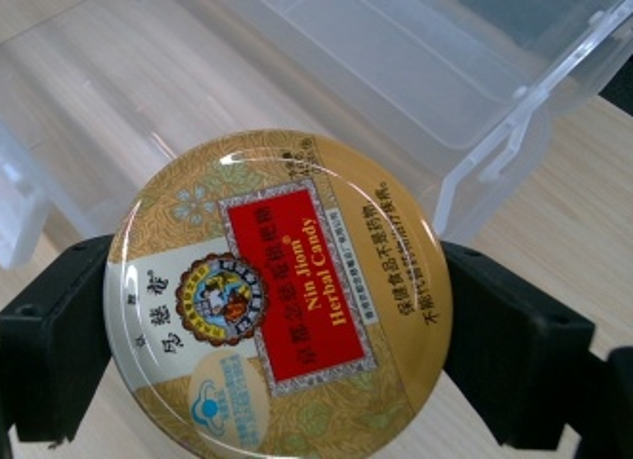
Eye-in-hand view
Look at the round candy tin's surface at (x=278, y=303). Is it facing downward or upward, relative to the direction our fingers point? Up
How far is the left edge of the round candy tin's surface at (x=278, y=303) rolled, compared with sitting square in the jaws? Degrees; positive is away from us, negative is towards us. 0
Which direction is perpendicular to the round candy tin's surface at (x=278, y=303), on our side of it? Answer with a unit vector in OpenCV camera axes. x=0.21, y=-0.28, z=-0.94
